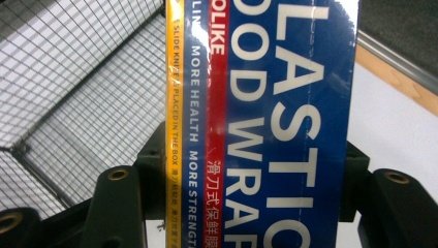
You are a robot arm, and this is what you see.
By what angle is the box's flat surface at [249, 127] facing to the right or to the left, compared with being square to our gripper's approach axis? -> 1° right
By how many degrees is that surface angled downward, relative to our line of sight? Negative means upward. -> 8
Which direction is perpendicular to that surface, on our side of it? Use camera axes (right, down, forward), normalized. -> (0.02, 0.13, -0.99)
